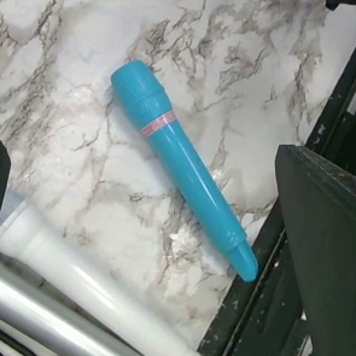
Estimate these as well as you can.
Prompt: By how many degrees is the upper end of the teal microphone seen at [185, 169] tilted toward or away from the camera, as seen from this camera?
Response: 4 deg toward

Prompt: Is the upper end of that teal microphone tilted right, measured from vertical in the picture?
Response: no

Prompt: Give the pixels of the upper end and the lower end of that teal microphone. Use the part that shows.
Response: [121, 66] and [255, 279]

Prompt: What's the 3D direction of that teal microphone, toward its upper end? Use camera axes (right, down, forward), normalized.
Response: [-0.53, -0.84, -0.08]

